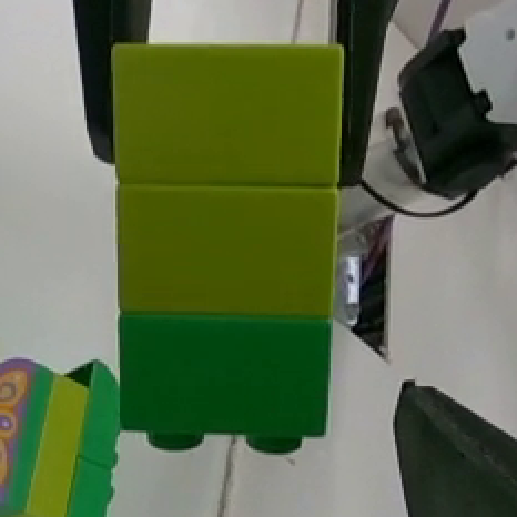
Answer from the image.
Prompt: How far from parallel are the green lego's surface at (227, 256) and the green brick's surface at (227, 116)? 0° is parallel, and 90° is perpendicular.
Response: 0 deg.

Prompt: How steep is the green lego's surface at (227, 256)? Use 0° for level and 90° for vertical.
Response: 62 deg.

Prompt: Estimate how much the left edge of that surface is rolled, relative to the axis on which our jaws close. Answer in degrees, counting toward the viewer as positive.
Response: -2

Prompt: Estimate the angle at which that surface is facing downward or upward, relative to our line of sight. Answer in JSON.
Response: {"direction": "down", "degrees": 13}

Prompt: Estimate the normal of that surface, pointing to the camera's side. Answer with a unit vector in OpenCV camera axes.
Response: (0.01, 0.22, -0.98)

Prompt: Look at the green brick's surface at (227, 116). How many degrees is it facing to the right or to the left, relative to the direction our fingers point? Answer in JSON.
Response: {"direction": "left", "degrees": 3}

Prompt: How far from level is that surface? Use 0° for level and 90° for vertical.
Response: 62 deg.

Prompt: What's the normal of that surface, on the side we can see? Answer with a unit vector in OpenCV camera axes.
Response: (0.01, 0.22, -0.98)

